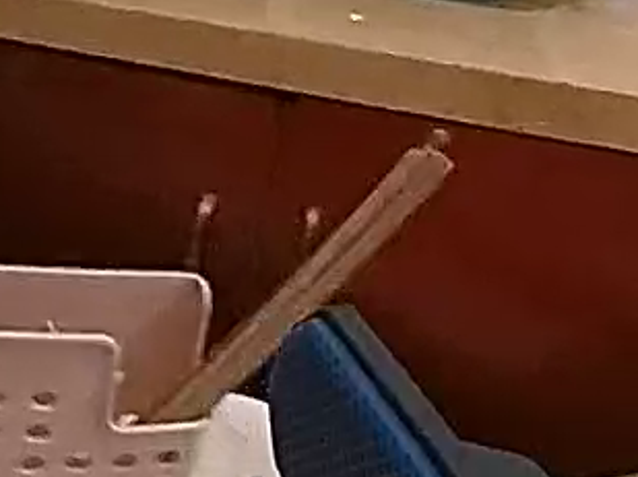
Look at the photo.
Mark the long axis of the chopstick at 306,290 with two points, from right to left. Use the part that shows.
450,139 and 154,434
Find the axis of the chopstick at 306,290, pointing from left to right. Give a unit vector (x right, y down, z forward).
[0.69, -0.69, -0.24]
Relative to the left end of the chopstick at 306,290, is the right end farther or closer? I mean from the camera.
closer
